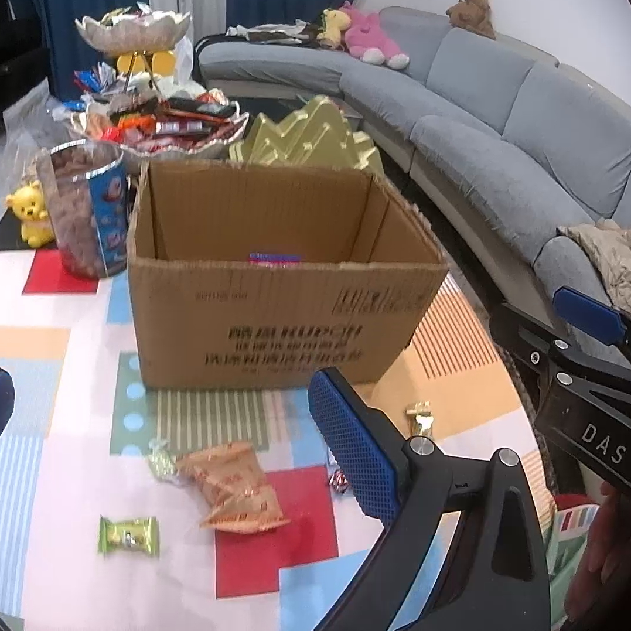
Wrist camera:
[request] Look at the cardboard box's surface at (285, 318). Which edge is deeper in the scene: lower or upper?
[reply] the lower edge
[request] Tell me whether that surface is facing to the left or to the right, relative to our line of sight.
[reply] to the right
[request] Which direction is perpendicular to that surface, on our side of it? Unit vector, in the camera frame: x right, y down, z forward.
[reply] [0.23, 0.76, -0.61]
